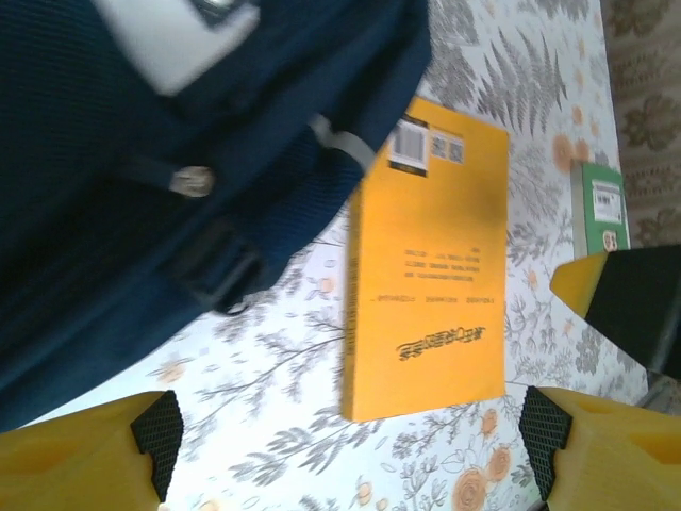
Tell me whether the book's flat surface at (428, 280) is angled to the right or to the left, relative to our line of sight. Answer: Right
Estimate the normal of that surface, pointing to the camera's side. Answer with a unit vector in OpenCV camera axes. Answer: x=0.55, y=-0.03, z=-0.84
